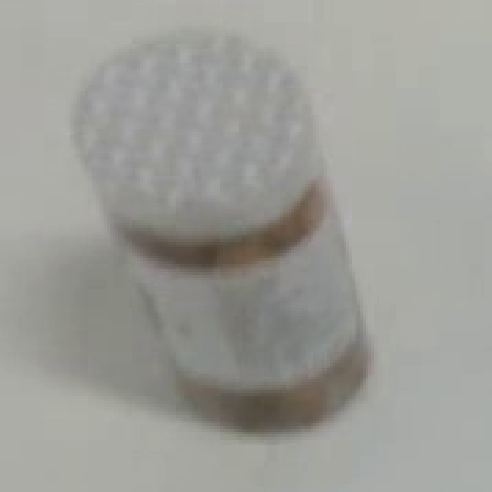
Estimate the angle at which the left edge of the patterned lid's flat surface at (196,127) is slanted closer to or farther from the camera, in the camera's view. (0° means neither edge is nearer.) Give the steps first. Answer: Normal (right, down, forward): (-0.16, -0.60, -0.79)
Result: Farther by 13 degrees.
